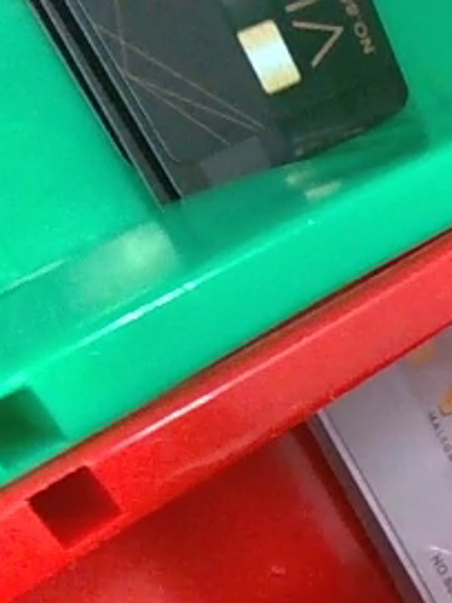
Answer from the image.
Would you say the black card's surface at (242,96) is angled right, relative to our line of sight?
Yes.

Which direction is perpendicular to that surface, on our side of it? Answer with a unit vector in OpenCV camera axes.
(0.38, 0.01, -0.93)

